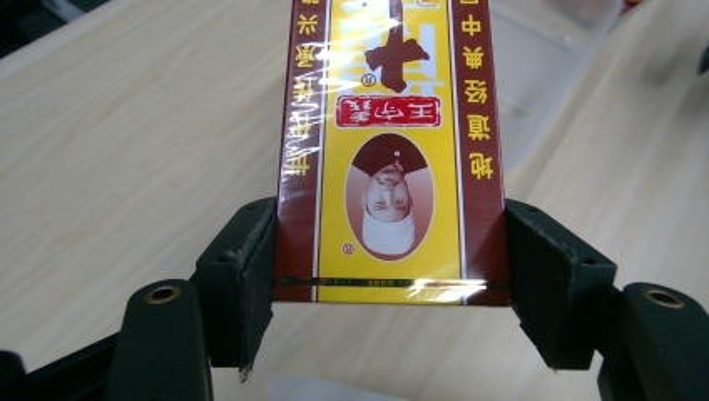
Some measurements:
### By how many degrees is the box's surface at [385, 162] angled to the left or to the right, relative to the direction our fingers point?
1 degree left

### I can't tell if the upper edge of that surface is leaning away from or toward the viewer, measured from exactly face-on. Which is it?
away

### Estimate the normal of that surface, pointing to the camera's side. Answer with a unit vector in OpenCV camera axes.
x=-0.01, y=-0.26, z=-0.97

